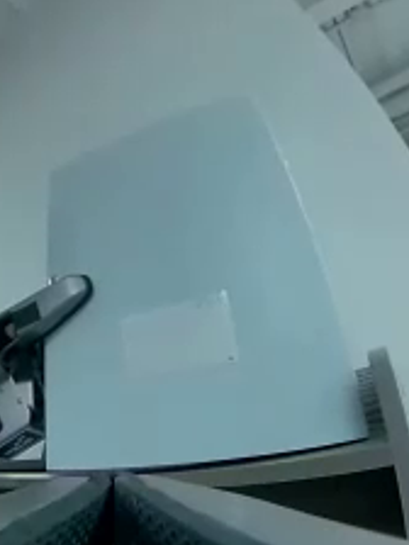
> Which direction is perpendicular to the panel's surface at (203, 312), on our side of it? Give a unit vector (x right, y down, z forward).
(-0.27, -0.36, -0.89)
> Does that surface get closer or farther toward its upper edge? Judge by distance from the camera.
farther
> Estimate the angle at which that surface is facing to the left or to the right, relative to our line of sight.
16 degrees left
